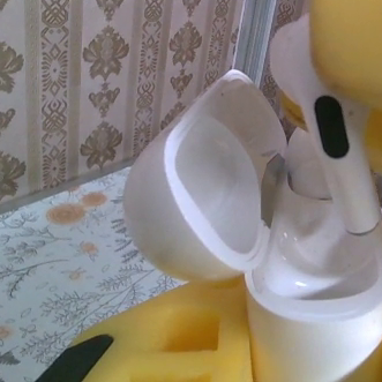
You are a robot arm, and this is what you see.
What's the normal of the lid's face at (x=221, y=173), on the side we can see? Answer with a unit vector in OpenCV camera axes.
[0.72, -0.46, -0.52]
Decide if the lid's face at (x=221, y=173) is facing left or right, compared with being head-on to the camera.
right
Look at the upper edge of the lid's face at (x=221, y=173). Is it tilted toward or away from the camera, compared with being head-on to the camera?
away
